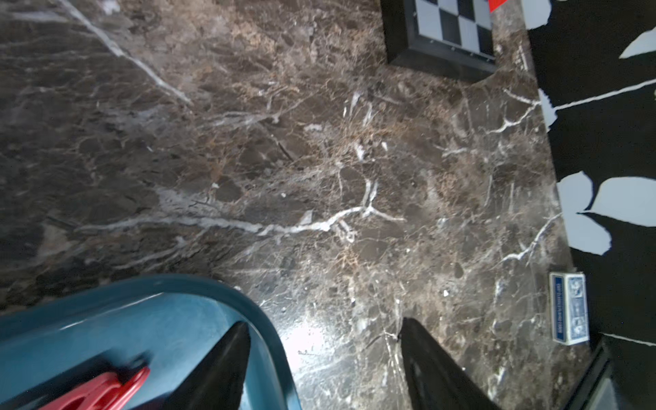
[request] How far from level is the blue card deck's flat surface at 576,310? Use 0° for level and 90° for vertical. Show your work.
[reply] Normal (right, down, forward): (0.37, -0.08, -0.92)
Up: (0.47, -0.07, -0.88)
Result: 6 deg
